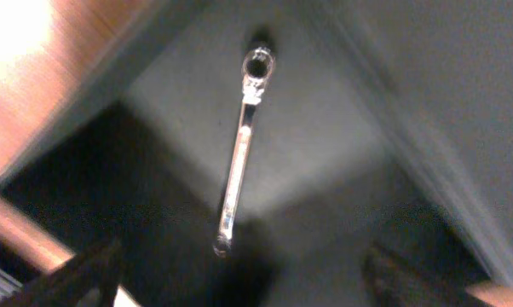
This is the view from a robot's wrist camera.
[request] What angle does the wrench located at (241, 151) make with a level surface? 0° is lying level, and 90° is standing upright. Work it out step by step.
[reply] Ends: lower (220, 257); upper (261, 44)
Axis, upper to lower (right, down, forward): x=-0.19, y=0.86, z=0.48
Up: x=-0.07, y=0.43, z=-0.90
Result: 3°
